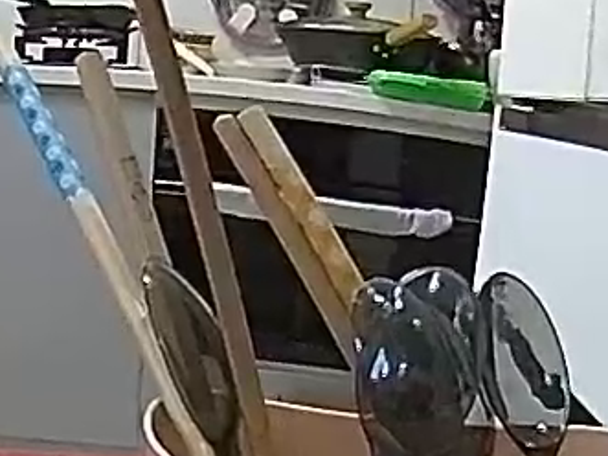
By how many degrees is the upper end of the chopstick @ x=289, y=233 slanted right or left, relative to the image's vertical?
29° left.
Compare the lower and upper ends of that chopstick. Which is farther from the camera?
Upper.
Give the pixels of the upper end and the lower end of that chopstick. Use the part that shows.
x=222, y=116 and x=353, y=352
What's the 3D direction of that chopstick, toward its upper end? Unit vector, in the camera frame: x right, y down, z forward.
x=-0.46, y=-0.86, z=0.20
